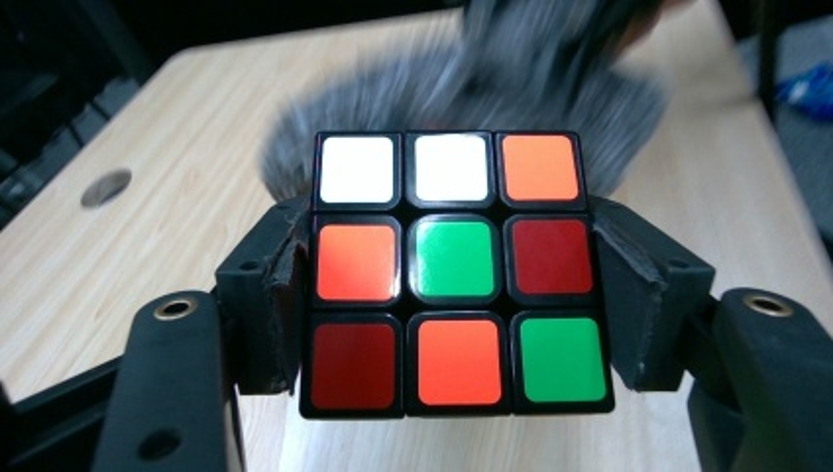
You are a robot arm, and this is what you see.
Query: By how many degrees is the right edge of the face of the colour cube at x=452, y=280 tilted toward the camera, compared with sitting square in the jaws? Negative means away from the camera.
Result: 1
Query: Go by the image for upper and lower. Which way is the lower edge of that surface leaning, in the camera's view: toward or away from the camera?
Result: toward
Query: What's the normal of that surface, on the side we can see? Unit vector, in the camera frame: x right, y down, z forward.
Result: x=-0.02, y=-0.32, z=-0.95
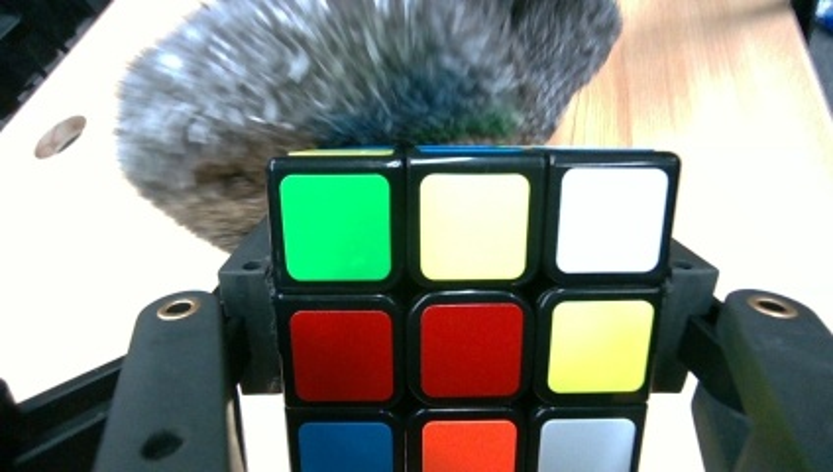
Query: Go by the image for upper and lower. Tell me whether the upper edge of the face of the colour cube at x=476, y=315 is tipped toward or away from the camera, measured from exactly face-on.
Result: toward
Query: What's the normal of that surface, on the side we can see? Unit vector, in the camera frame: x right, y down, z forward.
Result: x=0.00, y=0.19, z=-0.98
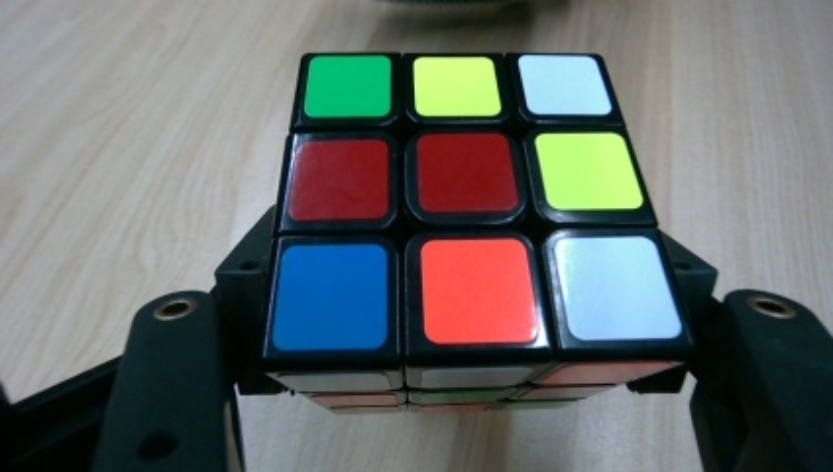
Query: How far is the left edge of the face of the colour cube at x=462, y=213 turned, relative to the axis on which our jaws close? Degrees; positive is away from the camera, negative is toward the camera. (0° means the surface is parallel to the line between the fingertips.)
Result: -1
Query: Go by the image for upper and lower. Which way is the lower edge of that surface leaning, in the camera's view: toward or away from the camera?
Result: toward
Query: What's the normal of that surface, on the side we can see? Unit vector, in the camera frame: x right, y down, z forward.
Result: x=0.01, y=-0.43, z=-0.90
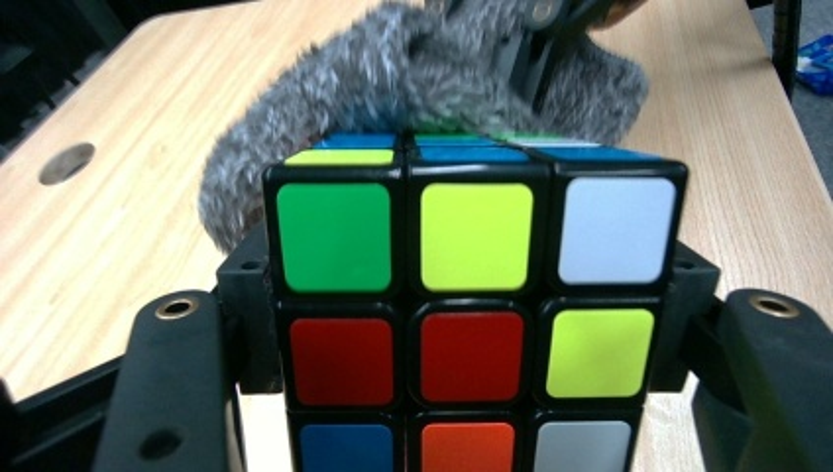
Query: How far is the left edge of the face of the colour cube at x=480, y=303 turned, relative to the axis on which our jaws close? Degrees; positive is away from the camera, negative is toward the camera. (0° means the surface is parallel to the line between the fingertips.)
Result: 0
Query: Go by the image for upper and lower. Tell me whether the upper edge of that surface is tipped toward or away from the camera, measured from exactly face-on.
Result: toward
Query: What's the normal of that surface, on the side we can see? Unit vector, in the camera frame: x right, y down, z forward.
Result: x=0.00, y=0.33, z=-0.94
